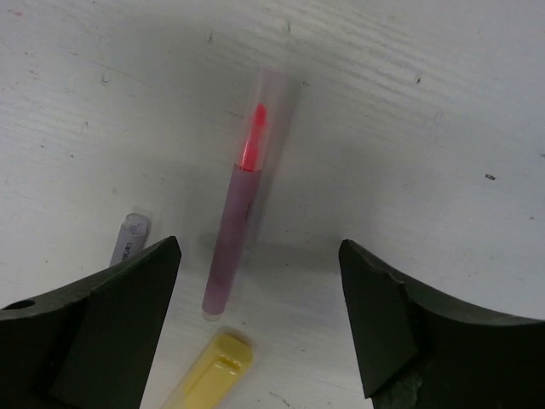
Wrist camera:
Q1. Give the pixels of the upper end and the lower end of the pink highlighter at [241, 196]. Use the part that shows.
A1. [272, 71] and [211, 320]

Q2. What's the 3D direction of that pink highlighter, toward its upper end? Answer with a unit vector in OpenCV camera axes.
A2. x=0.26, y=-0.91, z=-0.32

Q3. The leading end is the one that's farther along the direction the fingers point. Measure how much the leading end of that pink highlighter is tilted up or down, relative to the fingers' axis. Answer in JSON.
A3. {"direction": "up", "degrees": 59}

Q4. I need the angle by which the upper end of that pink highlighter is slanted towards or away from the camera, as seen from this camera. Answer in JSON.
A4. {"direction": "towards", "degrees": 21}

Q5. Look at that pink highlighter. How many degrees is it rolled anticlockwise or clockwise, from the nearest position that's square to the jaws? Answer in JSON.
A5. {"direction": "clockwise", "degrees": 17}

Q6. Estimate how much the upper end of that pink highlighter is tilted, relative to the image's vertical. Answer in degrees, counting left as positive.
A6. -14

